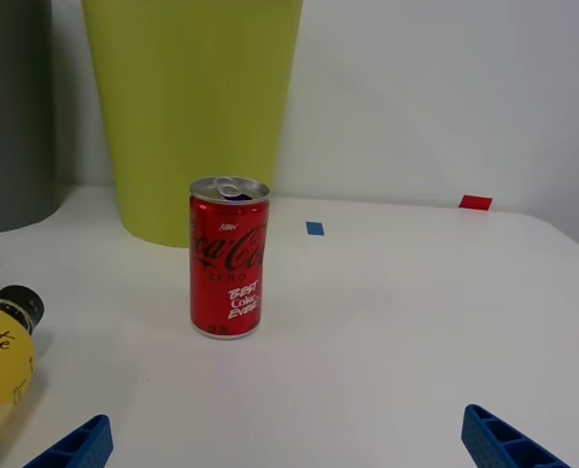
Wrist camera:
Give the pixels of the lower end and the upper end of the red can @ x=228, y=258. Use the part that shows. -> x=223, y=338 and x=233, y=177
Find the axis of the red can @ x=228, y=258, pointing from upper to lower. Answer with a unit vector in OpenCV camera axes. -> x=-0.12, y=0.92, z=0.38
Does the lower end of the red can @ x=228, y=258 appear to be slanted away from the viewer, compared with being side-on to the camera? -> yes
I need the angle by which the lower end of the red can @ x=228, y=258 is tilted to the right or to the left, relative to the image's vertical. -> to the left by 4°
